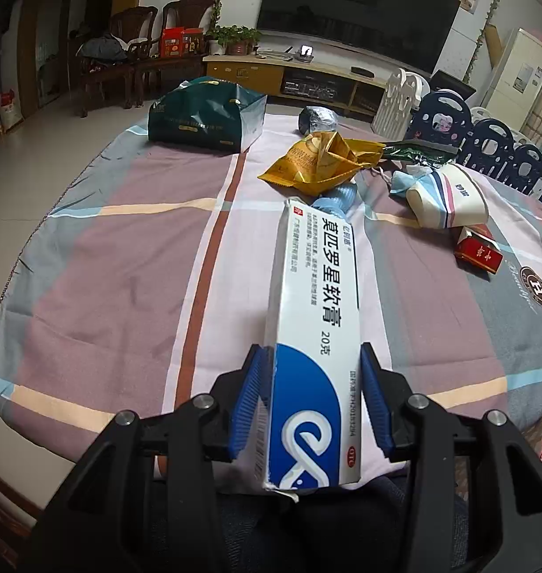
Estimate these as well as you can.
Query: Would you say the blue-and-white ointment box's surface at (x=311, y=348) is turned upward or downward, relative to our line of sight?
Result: up
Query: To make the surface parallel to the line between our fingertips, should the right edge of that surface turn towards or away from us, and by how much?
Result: turn it towards us by 26°
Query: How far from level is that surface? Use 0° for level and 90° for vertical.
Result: 17°
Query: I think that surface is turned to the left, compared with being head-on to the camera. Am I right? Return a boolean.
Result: false
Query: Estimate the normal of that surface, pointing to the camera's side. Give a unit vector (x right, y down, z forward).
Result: x=0.33, y=-0.41, z=-0.85
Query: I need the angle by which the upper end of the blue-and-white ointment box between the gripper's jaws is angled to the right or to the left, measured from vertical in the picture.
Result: right by 1°
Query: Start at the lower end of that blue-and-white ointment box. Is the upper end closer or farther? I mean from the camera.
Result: farther
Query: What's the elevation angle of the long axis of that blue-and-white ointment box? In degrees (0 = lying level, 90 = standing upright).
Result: 8°
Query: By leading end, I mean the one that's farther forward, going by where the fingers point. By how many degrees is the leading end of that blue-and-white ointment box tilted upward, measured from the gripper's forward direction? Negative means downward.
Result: 46
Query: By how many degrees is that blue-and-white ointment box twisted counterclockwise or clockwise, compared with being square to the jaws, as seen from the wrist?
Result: CW by 2°
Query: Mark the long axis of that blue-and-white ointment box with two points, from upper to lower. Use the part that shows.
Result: (x=316, y=200) and (x=311, y=491)
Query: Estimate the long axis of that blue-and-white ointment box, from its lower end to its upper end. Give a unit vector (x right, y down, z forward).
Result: x=0.09, y=-0.88, z=0.47
